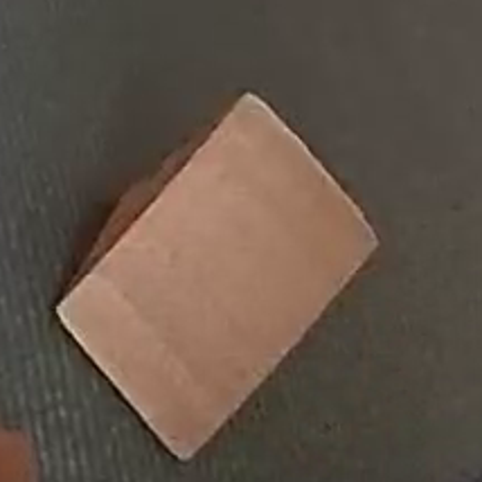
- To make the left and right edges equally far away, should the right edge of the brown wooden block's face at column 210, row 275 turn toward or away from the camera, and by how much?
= turn it toward the camera by 9 degrees
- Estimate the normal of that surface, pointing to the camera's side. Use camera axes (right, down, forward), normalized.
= [0.18, -0.03, -0.98]
